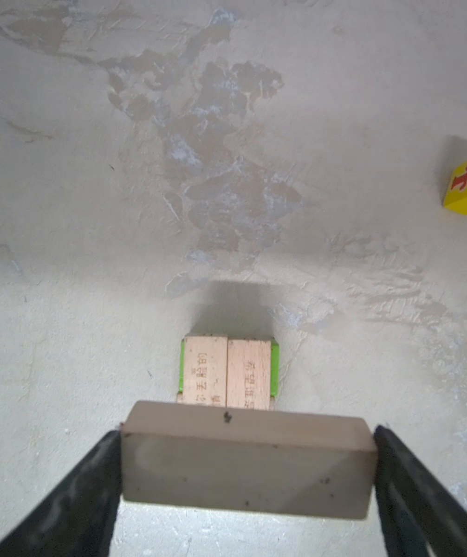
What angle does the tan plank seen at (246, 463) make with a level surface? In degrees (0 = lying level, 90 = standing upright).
1°

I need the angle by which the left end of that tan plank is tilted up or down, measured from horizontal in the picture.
4° up

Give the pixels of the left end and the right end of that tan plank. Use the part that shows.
(116, 454) and (378, 472)

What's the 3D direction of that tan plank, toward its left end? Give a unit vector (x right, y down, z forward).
[-1.00, -0.07, 0.04]

